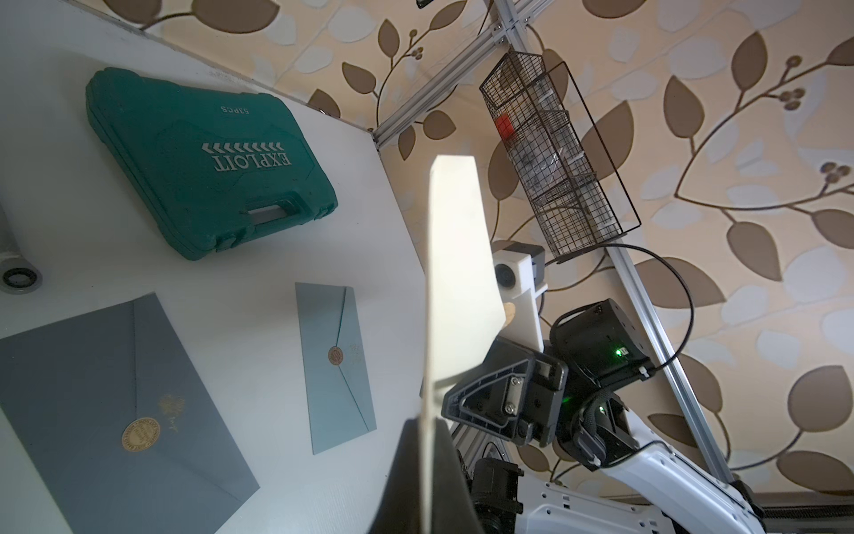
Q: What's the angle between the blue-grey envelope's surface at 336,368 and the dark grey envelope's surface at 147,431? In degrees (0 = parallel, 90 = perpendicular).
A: 0 degrees.
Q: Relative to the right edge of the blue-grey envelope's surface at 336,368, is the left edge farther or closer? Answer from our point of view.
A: Closer.
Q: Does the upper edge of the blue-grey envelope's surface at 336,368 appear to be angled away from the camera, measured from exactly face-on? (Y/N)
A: Y
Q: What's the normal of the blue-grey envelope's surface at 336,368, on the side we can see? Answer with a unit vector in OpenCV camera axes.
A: x=0.78, y=-0.39, z=-0.49
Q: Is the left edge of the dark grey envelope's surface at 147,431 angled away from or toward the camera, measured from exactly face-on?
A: Toward.
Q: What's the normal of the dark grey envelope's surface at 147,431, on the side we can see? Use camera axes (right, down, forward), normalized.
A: x=0.78, y=-0.38, z=-0.49
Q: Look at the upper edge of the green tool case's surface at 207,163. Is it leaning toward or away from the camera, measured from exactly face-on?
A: Away.
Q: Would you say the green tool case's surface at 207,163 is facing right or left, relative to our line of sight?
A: Right.
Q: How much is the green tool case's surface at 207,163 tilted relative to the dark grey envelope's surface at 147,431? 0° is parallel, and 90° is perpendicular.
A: 1 degree.
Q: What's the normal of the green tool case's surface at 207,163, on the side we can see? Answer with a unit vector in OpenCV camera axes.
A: x=0.79, y=-0.37, z=-0.49
